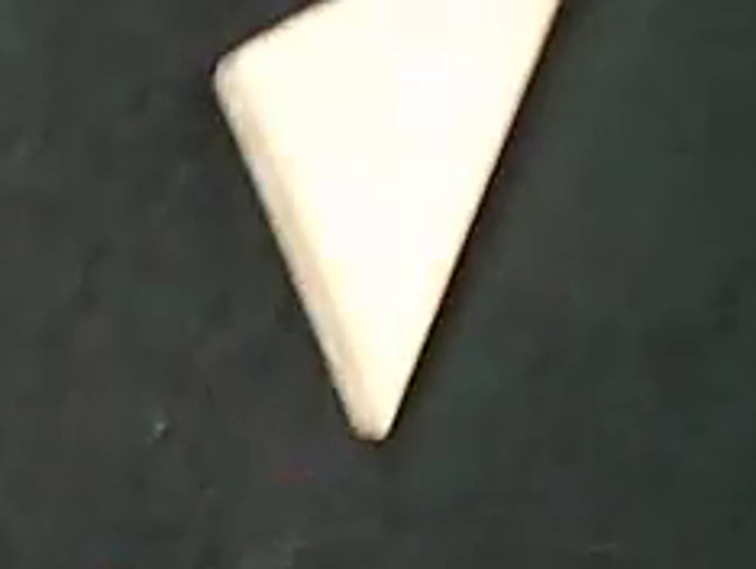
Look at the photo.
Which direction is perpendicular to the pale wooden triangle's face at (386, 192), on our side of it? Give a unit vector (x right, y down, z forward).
x=0.24, y=-0.06, z=-0.97

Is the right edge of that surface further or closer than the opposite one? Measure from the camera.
further

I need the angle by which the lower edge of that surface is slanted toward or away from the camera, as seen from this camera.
toward the camera by 7°

